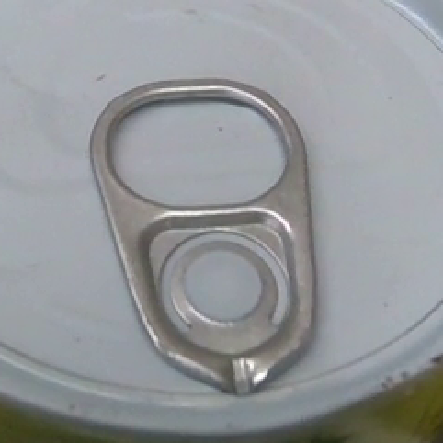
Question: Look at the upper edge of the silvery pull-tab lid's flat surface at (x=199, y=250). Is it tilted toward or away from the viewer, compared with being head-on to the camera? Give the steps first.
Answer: Normal (right, down, forward): (0.05, -0.60, -0.80)
Result: Away.

